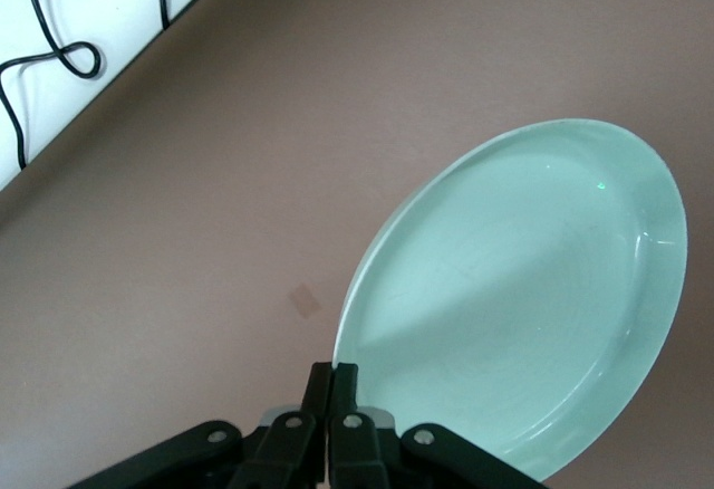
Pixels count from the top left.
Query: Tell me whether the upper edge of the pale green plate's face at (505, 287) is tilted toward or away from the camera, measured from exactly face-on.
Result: Toward
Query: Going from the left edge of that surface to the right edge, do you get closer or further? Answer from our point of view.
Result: Further
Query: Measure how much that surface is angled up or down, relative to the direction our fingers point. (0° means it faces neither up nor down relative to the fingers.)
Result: 15 degrees down
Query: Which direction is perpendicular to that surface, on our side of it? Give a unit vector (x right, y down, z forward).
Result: x=0.27, y=0.37, z=-0.89
